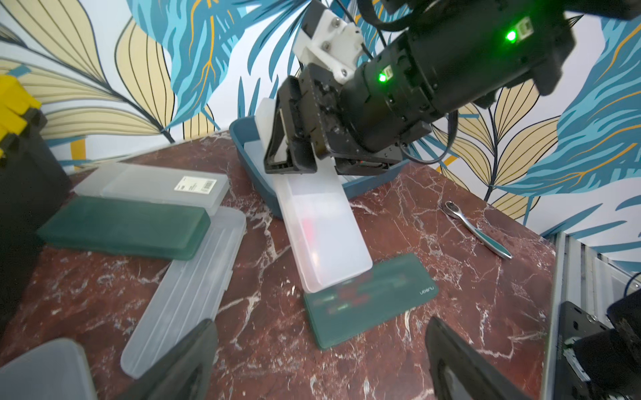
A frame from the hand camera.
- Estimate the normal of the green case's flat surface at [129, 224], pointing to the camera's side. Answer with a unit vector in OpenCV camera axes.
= x=0.08, y=-0.69, z=-0.72
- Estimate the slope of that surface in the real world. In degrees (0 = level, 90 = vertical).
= 6 deg
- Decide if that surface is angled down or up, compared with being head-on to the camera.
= Up
